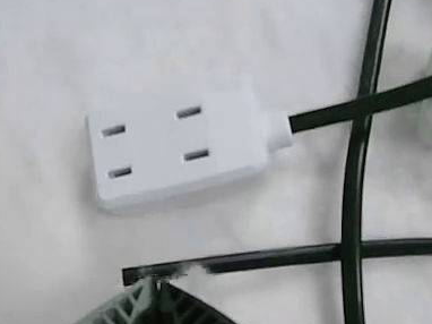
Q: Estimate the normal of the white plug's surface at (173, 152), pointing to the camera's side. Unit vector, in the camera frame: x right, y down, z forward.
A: x=-0.08, y=-0.21, z=-0.97
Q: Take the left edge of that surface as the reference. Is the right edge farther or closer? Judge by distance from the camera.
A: Closer
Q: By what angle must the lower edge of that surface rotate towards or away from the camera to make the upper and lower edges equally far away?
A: Turn it away from the camera by 13 deg
